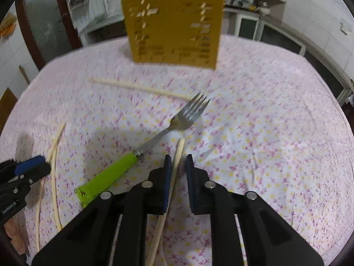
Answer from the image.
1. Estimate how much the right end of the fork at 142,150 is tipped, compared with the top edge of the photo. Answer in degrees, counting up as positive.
38
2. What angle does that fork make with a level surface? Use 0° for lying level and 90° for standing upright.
3°
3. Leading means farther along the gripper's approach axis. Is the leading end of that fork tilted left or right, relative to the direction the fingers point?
right
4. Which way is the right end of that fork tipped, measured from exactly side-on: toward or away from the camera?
away from the camera
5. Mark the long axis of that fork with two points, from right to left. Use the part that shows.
208,97 and 78,201
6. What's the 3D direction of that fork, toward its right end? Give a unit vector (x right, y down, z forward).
[0.71, -0.59, 0.37]
